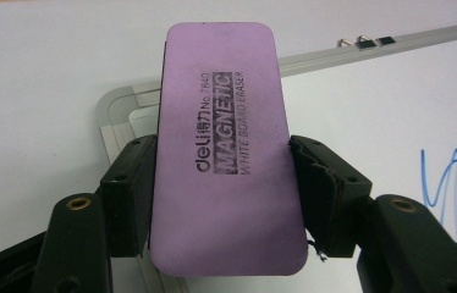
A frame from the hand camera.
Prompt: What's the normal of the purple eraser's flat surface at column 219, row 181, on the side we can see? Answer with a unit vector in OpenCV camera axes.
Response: [0.10, -0.34, -0.93]

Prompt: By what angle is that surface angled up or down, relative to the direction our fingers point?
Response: 37 degrees up

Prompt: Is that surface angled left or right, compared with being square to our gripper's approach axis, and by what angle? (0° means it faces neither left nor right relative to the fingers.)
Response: 1 degree left

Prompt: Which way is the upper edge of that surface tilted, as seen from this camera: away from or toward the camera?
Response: away

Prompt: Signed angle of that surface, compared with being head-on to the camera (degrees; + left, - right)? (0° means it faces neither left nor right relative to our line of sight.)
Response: -4

